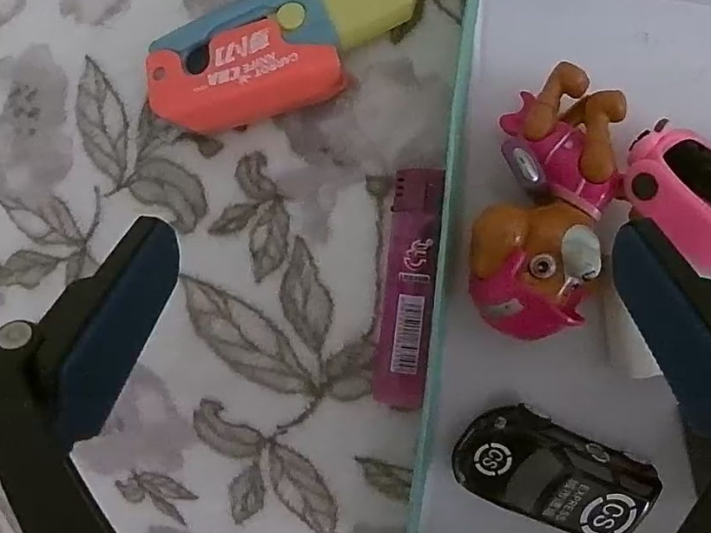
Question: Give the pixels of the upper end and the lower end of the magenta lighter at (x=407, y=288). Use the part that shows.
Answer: (x=418, y=167) and (x=395, y=409)

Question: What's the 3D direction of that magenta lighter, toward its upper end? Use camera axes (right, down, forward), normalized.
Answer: x=0.10, y=-0.99, z=-0.03

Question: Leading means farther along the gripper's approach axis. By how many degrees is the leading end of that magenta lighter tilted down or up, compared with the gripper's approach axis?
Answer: 56° up

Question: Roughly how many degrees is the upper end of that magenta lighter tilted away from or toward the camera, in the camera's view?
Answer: 4° toward

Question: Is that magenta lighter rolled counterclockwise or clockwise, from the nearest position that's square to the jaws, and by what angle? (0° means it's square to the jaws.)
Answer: 6° clockwise

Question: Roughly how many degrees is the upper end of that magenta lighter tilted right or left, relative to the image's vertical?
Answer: 5° right

